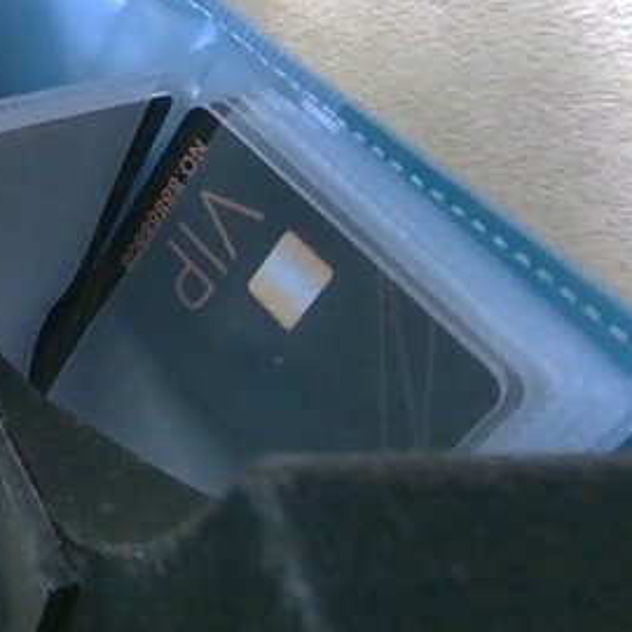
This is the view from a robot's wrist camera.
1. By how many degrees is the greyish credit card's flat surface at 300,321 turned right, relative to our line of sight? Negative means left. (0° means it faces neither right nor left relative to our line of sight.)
-27
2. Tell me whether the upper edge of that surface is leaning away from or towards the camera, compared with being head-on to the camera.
Towards.
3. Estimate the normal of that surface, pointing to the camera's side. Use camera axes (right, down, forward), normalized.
x=-0.42, y=0.29, z=-0.86
